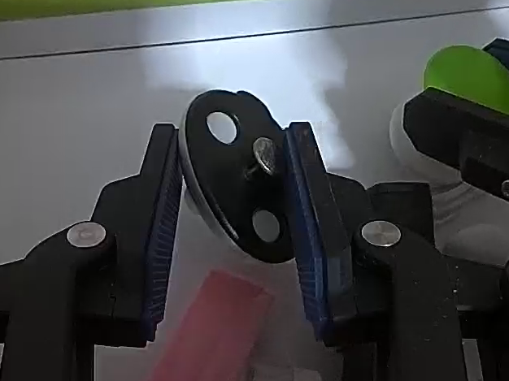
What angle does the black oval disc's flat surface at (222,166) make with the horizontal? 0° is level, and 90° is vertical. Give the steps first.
Normal (right, down, forward): x=0.56, y=-0.38, z=-0.73
Up: x=0.13, y=-0.41, z=-0.90
Result: 27°
